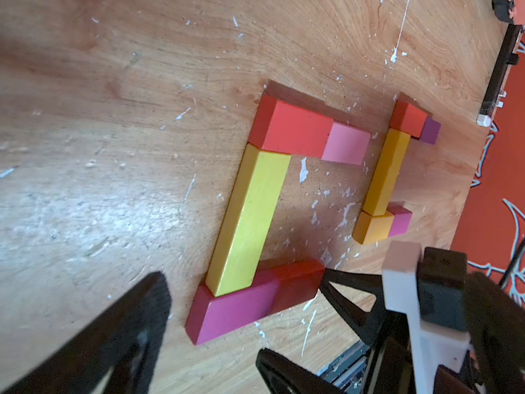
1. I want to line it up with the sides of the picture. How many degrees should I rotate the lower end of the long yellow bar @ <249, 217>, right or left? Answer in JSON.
{"turn": "right", "degrees": 16}
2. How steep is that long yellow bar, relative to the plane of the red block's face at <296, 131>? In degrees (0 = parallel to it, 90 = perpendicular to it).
1 deg
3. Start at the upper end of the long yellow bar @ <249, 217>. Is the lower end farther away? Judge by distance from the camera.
yes
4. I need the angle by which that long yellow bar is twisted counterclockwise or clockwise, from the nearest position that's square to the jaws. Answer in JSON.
{"direction": "clockwise", "degrees": 19}
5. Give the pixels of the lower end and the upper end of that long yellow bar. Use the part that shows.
<225, 299> and <269, 147>
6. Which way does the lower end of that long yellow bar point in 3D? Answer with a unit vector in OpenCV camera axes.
[-0.27, 0.91, 0.32]
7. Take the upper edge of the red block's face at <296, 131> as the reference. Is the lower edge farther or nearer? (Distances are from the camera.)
farther
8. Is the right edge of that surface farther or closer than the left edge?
farther
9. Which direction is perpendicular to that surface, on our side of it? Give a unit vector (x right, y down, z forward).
[0.61, 0.44, -0.66]
